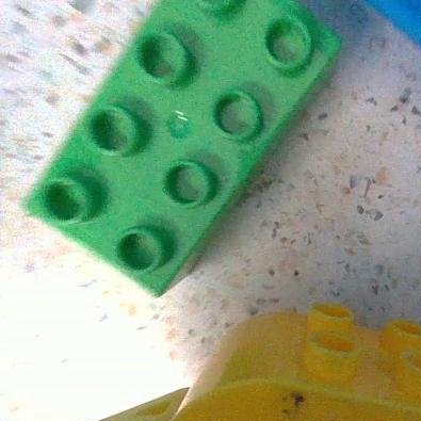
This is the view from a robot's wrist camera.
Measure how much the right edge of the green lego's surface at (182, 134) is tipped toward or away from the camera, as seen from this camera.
toward the camera by 16 deg
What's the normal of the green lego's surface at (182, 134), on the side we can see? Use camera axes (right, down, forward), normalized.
[-0.22, 0.07, -0.97]
